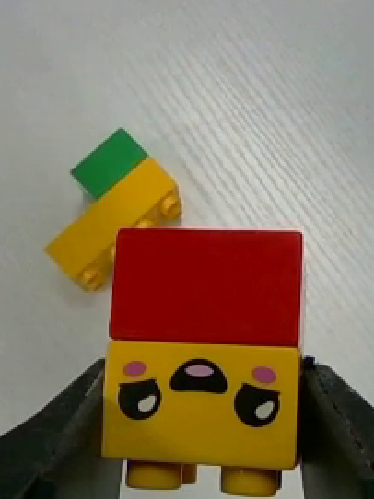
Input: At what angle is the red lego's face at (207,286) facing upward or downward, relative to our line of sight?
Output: 11 degrees upward
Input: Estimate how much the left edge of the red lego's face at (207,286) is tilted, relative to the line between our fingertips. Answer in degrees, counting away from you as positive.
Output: 5
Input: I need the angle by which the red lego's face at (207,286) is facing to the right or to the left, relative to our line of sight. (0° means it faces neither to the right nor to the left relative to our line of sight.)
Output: 7 degrees to the left
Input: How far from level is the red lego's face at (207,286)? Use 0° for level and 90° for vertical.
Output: 5 degrees
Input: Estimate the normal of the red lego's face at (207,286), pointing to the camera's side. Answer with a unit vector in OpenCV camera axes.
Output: [-0.14, -0.23, -0.96]
